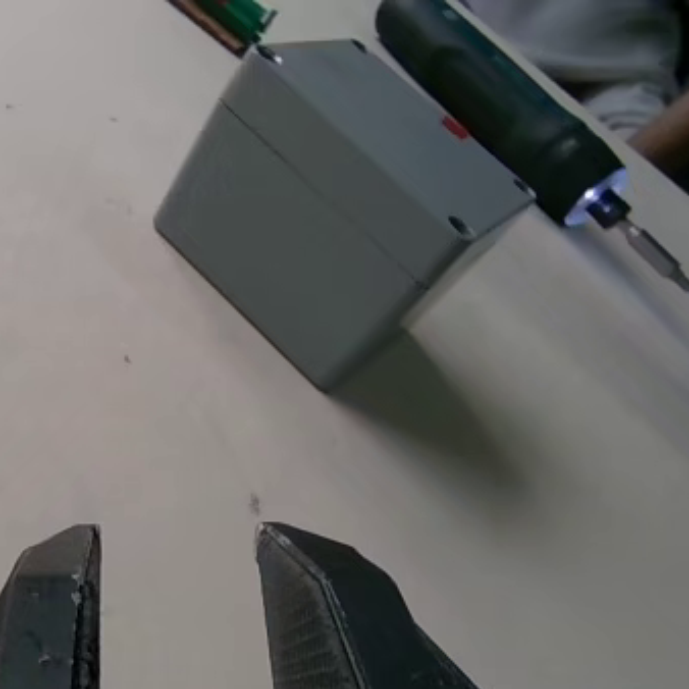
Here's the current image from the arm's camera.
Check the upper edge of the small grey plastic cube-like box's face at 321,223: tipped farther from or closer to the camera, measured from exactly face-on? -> Closer
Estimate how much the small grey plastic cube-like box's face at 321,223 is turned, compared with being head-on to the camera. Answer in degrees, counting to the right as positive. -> -24
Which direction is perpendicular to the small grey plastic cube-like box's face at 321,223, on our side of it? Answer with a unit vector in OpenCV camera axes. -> (-0.38, 0.30, -0.87)
